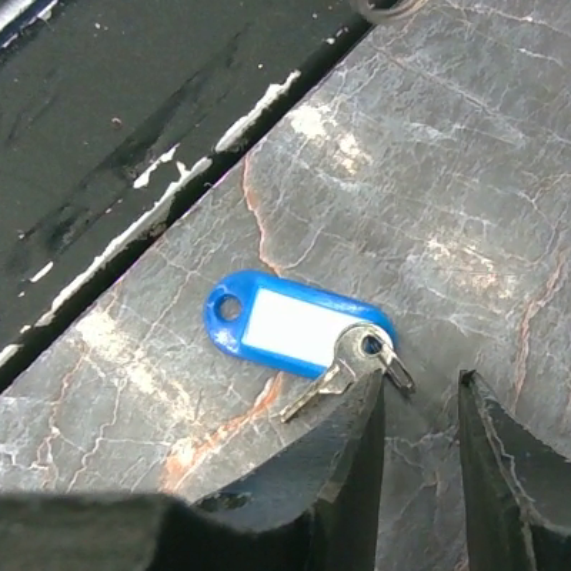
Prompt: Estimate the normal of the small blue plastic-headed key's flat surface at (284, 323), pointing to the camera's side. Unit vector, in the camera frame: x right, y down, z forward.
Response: [-0.15, -0.15, -0.98]

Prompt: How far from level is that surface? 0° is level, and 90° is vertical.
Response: 1 degree.

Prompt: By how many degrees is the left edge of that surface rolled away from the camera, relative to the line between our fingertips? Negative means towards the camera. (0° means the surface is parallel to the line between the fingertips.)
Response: -4

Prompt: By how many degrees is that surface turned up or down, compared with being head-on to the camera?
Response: 5 degrees up.

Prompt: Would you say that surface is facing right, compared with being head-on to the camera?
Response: No.

